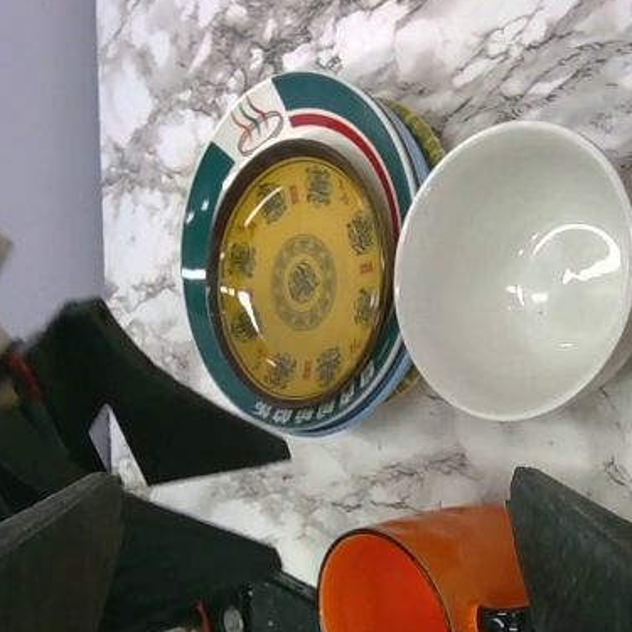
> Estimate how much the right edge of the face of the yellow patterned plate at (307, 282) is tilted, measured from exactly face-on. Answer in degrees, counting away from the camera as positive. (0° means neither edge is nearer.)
-47
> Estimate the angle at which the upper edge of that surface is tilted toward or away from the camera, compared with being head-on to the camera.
Away from the camera by 2°.
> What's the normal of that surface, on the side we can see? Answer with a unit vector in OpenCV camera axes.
[-0.72, 0.01, -0.70]
